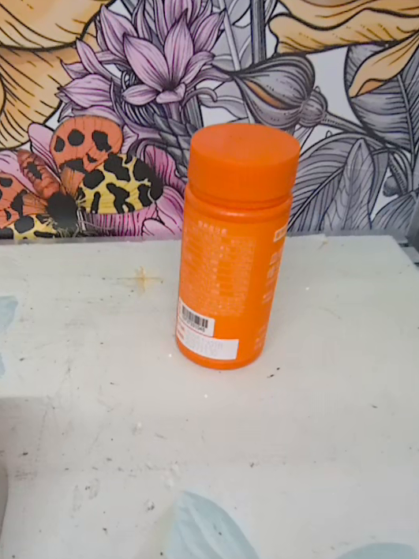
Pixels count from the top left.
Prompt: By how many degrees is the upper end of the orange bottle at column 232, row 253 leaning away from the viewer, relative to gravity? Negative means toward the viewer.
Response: 3

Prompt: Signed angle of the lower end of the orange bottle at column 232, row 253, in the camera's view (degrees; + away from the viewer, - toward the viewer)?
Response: 26

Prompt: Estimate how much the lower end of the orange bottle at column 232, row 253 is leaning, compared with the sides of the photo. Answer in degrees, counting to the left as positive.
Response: 5

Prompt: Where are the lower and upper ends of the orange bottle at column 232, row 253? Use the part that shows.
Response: column 221, row 370 and column 244, row 123

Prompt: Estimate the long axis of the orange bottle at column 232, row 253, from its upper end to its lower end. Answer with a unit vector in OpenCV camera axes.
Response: x=-0.06, y=0.88, z=0.46

